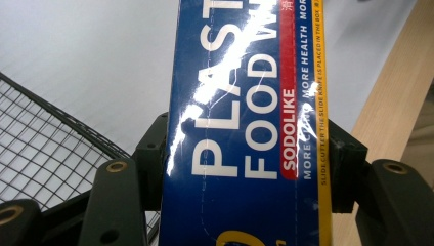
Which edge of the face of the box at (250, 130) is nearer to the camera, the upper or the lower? Lower
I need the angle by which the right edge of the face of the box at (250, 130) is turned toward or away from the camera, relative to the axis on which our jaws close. 3 degrees toward
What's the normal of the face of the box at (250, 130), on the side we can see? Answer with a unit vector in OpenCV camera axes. (-0.06, -0.21, -0.98)
